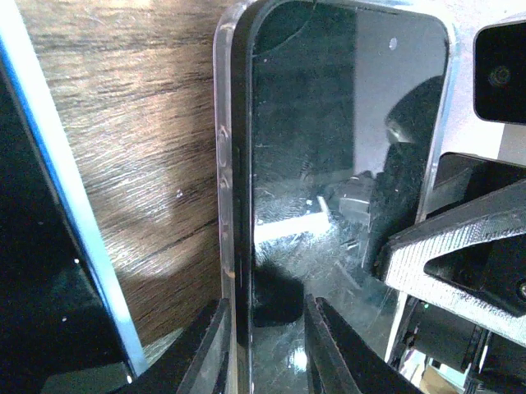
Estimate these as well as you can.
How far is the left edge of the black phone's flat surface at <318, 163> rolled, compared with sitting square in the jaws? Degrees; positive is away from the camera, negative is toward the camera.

-32

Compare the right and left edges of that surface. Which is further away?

Right.

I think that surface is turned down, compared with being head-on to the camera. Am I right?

Yep.

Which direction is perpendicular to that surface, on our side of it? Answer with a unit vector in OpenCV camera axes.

x=0.52, y=0.30, z=-0.80

